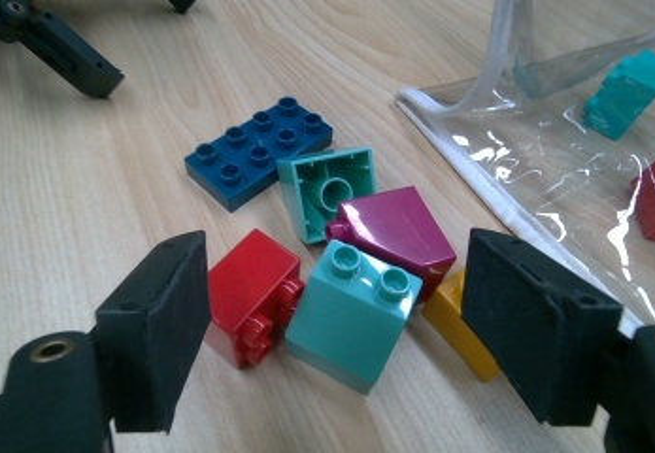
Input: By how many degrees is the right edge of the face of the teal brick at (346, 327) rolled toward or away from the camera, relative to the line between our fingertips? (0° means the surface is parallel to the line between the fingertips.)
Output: Toward by 16°.
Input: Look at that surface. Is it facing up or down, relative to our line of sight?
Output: Down.
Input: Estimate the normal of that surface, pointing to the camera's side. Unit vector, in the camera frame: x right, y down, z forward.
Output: [-0.21, 0.09, -0.97]
